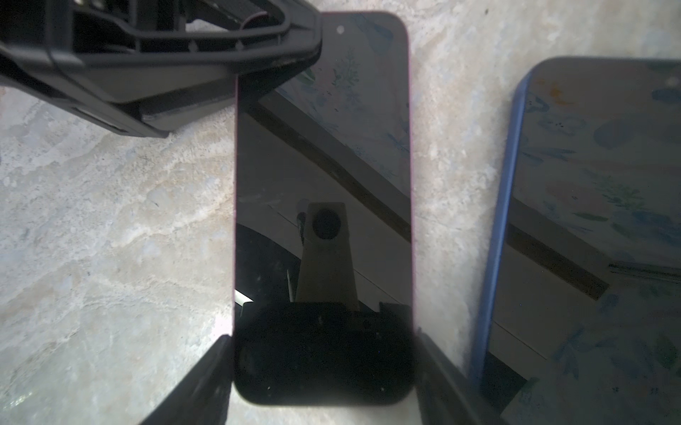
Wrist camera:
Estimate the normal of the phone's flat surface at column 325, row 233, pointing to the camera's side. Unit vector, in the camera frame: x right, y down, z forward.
x=0.03, y=-0.10, z=-0.99
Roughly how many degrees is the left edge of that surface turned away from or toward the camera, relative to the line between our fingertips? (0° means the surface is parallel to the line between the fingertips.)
3° away
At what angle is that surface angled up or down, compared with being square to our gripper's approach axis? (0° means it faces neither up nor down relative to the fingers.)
32° up
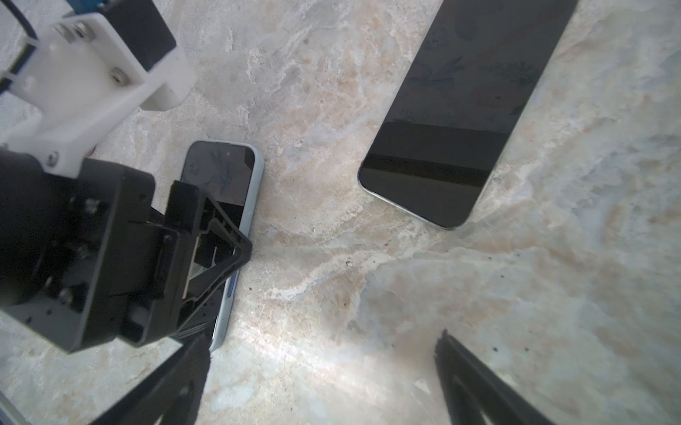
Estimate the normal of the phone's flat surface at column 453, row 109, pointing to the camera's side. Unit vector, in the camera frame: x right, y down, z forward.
x=-0.27, y=-0.16, z=-0.95
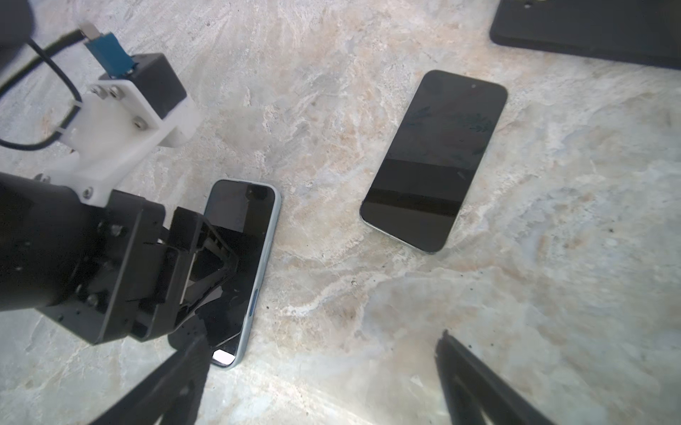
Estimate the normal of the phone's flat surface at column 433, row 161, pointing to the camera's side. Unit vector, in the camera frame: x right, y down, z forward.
x=-0.18, y=-0.26, z=-0.95
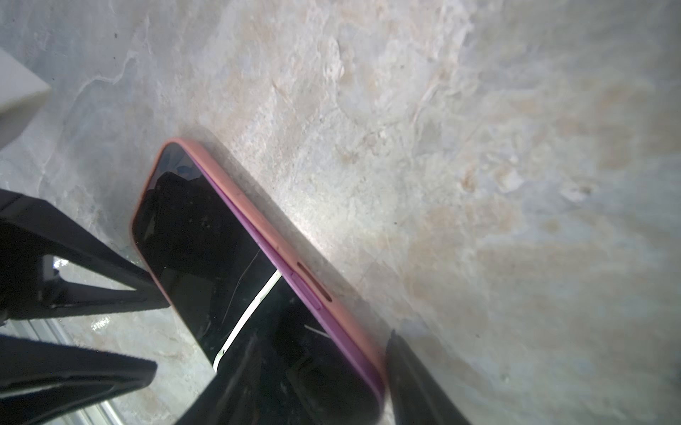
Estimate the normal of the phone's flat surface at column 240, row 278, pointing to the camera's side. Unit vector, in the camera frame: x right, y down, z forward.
x=-0.33, y=0.10, z=-0.94
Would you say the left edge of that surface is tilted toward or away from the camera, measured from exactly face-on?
away
